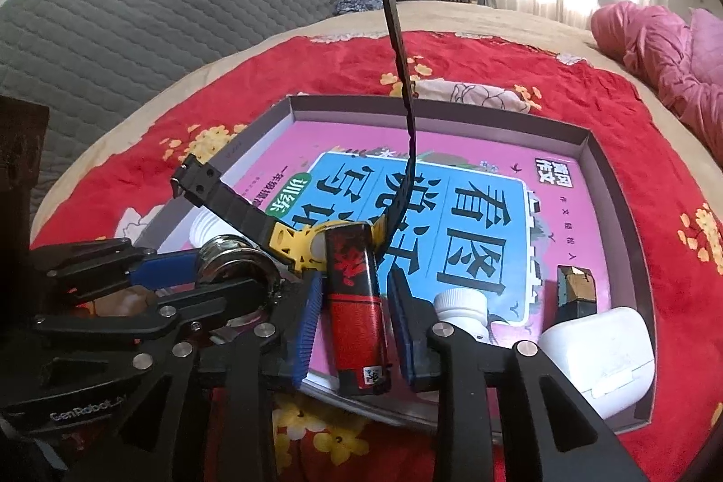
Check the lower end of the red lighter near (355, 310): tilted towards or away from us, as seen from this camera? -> towards
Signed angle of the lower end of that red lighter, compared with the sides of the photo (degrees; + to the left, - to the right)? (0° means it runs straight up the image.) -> -7
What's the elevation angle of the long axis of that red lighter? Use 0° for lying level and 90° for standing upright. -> 15°
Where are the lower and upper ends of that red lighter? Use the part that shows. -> (366, 395) and (345, 224)
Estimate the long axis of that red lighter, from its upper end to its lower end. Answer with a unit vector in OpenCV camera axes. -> [0.13, 0.92, -0.37]
